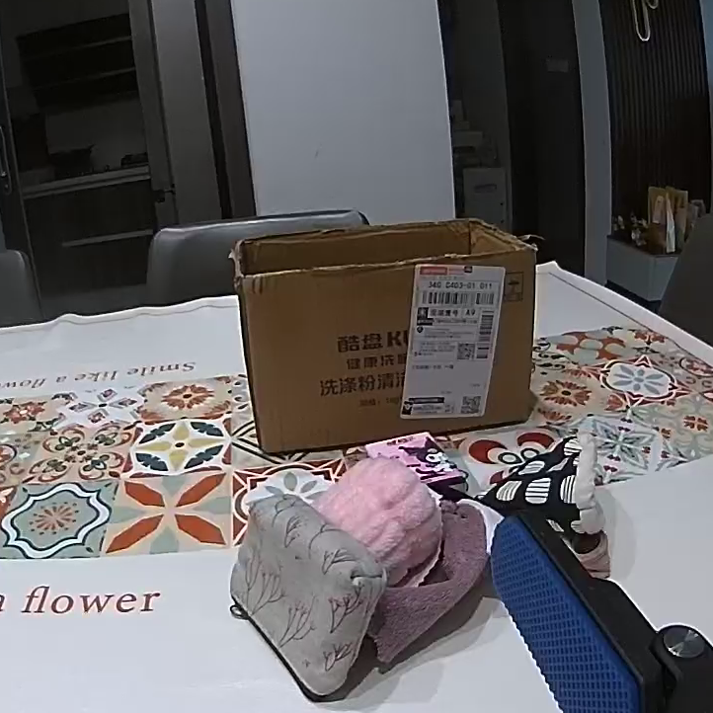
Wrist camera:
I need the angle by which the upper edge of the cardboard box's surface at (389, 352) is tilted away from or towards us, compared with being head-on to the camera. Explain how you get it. Normal (right, down, forward): [0.17, 0.39, -0.91]
Result: Towards by 23 degrees
